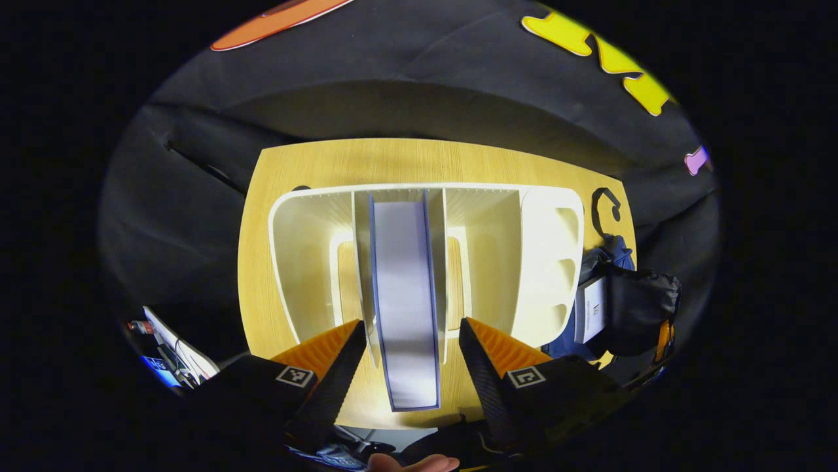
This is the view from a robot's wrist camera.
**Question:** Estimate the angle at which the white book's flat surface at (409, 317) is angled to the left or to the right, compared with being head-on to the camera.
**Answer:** 0 deg.

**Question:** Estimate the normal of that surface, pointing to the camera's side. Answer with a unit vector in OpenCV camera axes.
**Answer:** (0.05, -0.15, -0.99)

